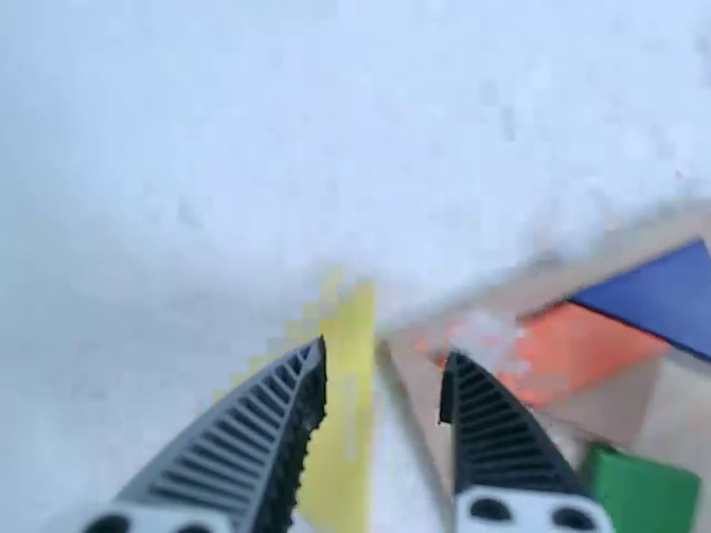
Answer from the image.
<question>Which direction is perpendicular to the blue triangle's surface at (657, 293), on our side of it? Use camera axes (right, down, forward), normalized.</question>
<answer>(-0.01, 0.08, -1.00)</answer>
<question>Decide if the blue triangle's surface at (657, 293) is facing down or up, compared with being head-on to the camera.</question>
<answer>Down.</answer>
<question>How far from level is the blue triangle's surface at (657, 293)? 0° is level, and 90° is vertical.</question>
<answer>1 degree.</answer>
